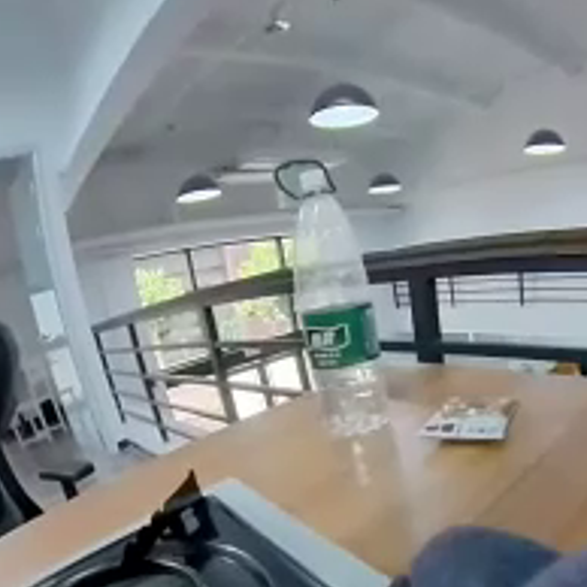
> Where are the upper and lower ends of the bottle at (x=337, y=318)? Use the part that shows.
(x=319, y=194) and (x=358, y=434)
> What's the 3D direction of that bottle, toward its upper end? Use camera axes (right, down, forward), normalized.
x=-0.16, y=-0.99, z=0.04
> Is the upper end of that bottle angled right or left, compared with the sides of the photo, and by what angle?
Left by 9 degrees.
